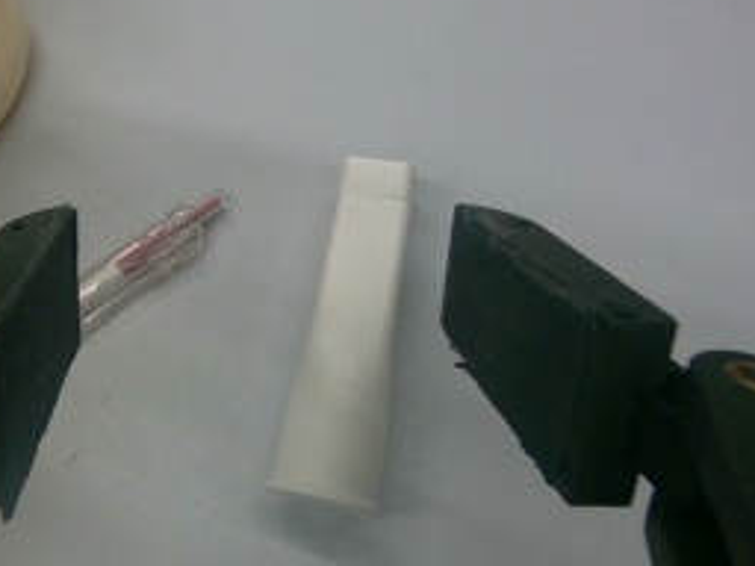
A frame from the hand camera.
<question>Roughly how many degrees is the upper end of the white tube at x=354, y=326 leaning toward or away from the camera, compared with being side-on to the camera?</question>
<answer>18° away from the camera</answer>
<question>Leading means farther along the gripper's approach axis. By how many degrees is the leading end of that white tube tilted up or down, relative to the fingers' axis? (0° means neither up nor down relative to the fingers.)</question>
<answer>48° up</answer>
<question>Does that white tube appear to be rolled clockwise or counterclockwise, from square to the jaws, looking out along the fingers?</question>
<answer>clockwise</answer>
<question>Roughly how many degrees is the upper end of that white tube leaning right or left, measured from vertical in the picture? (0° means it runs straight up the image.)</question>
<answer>10° right</answer>
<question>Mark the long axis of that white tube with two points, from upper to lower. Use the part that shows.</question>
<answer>x=382, y=160 and x=324, y=502</answer>
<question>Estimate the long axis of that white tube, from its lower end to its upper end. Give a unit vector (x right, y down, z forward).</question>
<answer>[0.15, -0.92, 0.36]</answer>
